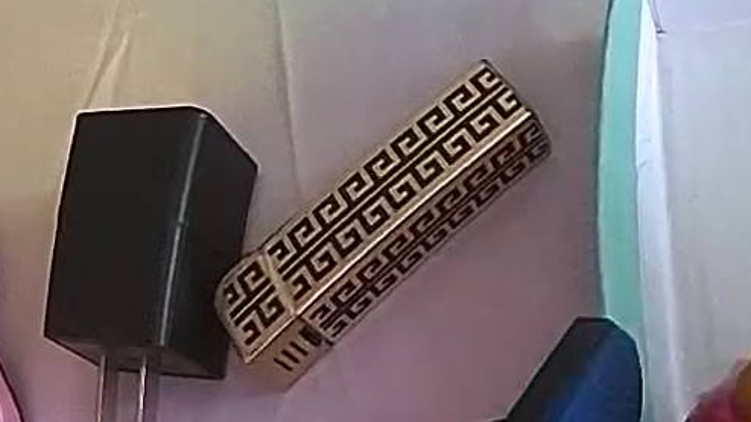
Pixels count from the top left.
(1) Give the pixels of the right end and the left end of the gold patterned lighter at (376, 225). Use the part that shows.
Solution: (526, 104) and (234, 350)
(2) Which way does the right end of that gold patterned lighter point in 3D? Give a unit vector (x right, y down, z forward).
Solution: x=0.79, y=-0.62, z=-0.03
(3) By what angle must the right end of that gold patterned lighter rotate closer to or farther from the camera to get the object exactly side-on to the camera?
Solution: Turn it 2 degrees farther from the camera
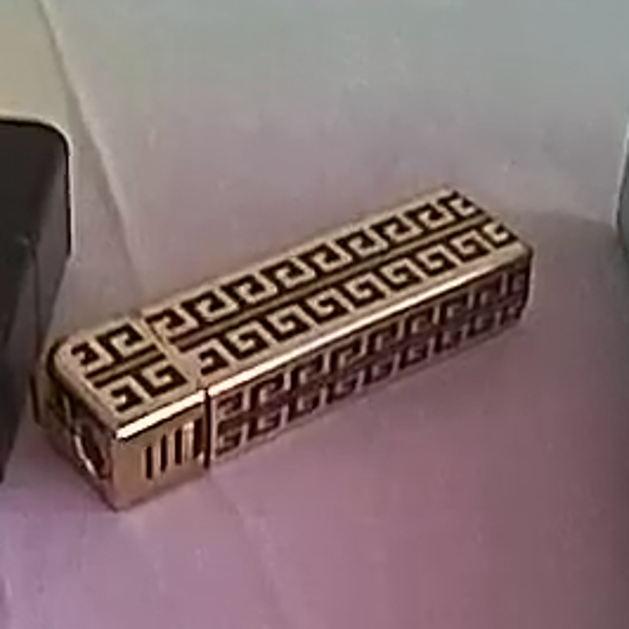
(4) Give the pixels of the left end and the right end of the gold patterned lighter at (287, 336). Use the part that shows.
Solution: (52, 447) and (522, 231)
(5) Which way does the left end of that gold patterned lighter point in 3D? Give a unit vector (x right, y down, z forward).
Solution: x=-0.77, y=0.37, z=-0.52
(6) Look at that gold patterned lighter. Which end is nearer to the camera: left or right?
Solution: Left
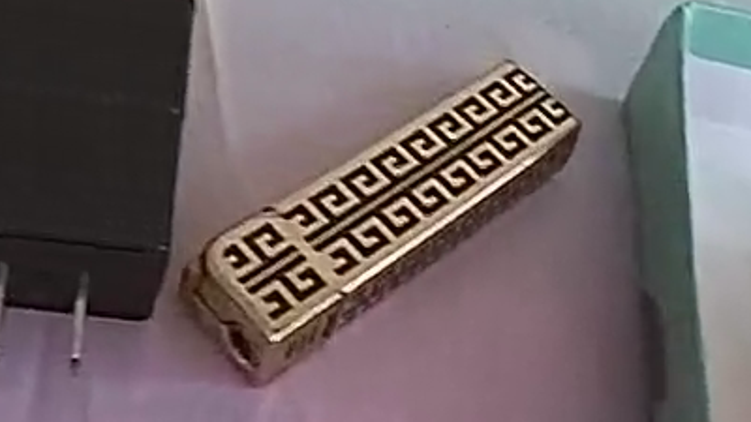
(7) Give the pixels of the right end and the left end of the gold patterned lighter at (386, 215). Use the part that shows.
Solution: (560, 93) and (209, 334)
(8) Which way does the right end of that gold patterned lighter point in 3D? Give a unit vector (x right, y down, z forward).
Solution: x=0.69, y=-0.46, z=0.56
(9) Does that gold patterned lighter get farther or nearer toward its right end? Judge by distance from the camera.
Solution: Farther
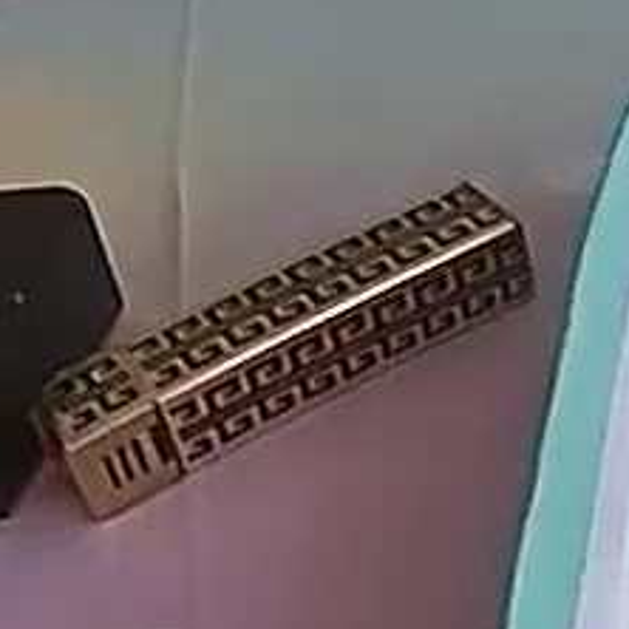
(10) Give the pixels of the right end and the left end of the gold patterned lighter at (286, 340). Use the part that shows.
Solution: (519, 226) and (58, 463)
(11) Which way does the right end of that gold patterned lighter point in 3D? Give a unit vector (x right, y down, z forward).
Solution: x=0.87, y=-0.43, z=0.23
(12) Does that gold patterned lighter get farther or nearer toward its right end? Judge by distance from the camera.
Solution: Farther
